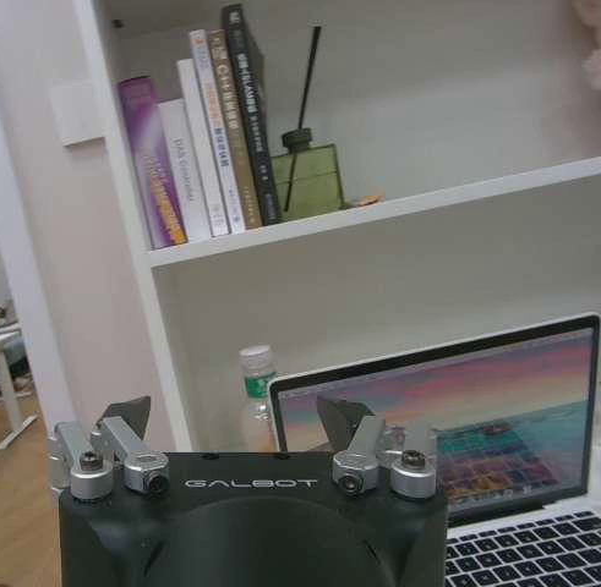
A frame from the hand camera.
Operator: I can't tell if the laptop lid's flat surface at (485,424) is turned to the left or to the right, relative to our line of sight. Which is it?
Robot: to the right
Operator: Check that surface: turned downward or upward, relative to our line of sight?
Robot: downward
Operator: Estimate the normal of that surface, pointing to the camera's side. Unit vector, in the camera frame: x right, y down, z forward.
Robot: x=0.23, y=0.31, z=-0.92
